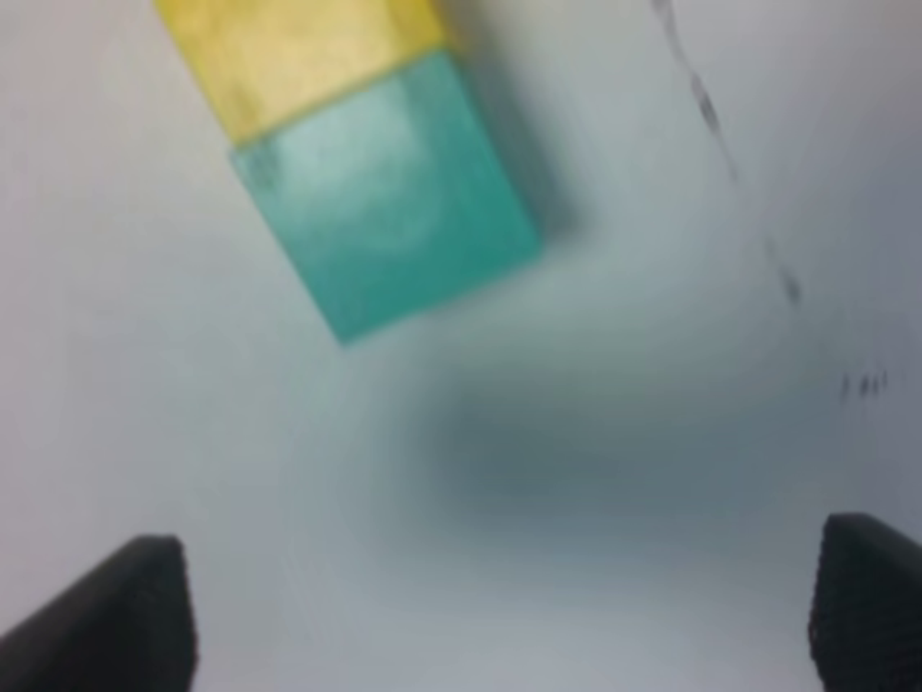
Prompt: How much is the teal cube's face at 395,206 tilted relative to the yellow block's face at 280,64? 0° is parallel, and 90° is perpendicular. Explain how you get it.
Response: Normal (right, down, forward): x=-0.02, y=0.25, z=-0.97
Other normal: x=-0.06, y=0.27, z=-0.96
Result: 3°

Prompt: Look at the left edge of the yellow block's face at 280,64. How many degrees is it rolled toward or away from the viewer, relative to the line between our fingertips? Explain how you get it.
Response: Normal (right, down, forward): x=-0.06, y=0.27, z=-0.96
Line between the fingertips: x=1.00, y=0.01, z=0.03
Result: 5° away from the viewer

